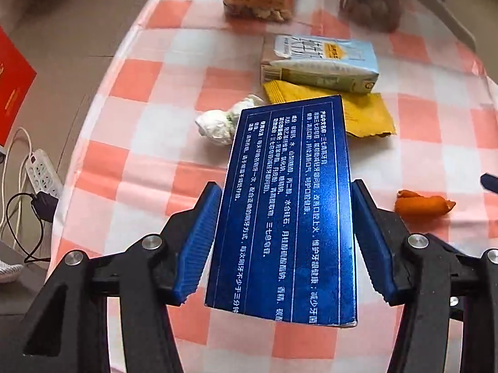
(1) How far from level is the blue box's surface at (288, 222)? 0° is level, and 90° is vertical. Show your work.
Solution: Normal (right, down, forward): x=-0.38, y=-0.54, z=-0.75
Up: x=-0.06, y=-0.23, z=-0.97
Result: 29°
